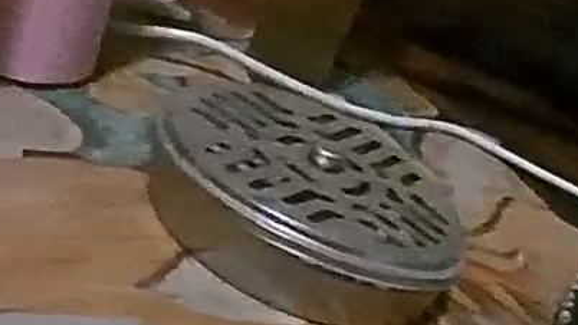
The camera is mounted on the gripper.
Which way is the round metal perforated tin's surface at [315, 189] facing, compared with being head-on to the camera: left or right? Right.
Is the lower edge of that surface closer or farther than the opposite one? Closer.
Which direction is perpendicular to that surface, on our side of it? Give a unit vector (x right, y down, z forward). [0.38, -0.82, -0.43]
